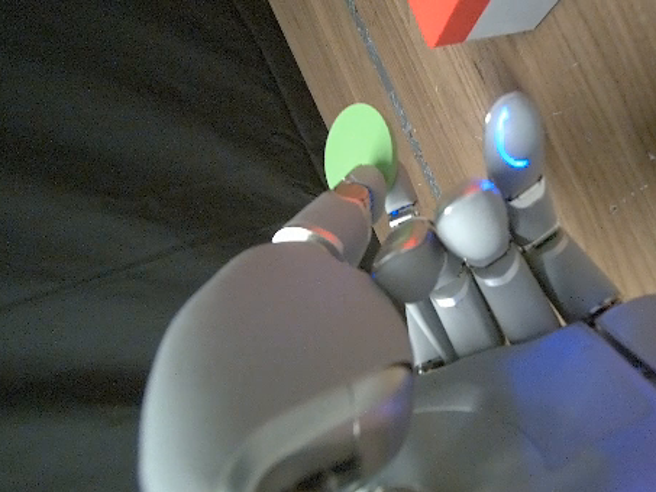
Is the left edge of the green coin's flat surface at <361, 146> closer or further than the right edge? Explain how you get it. Normal (right, down, forward): [-0.68, 0.08, -0.73]
Result: further
